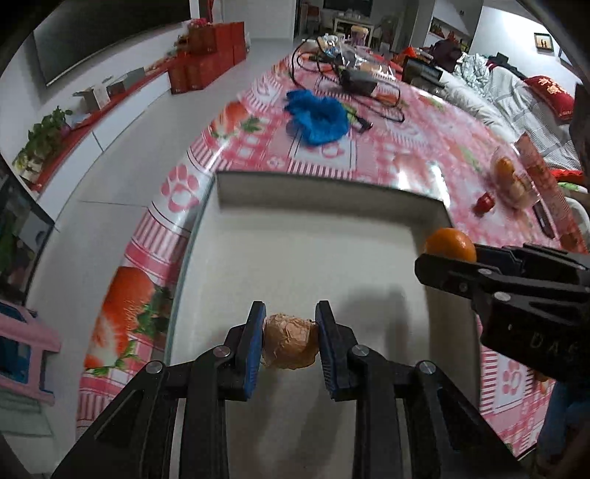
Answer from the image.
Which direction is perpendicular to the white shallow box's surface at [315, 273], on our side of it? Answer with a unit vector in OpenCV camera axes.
(0.08, -0.52, -0.85)

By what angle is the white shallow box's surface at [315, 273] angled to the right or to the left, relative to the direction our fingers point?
4° to the right

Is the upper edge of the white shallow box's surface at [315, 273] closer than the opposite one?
no

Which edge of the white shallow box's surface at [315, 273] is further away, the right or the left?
the right edge

